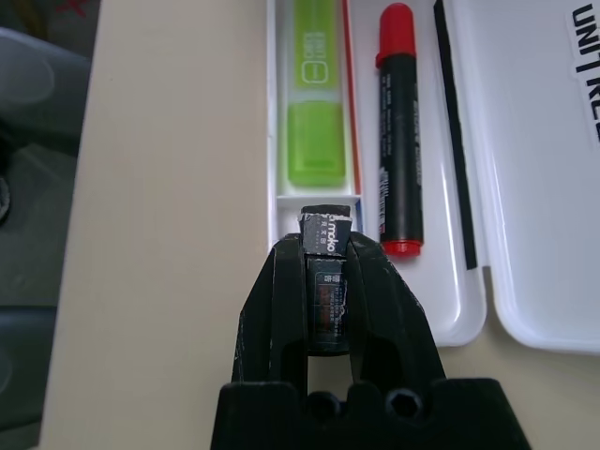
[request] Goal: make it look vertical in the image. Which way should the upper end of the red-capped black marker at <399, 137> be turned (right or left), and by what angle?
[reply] turn it 1° right
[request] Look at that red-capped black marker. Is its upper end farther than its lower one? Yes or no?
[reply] yes
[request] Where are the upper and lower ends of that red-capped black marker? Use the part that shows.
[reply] <395, 3> and <402, 256>
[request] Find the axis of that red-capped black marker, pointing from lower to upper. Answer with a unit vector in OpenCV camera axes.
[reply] x=0.04, y=-0.97, z=0.22
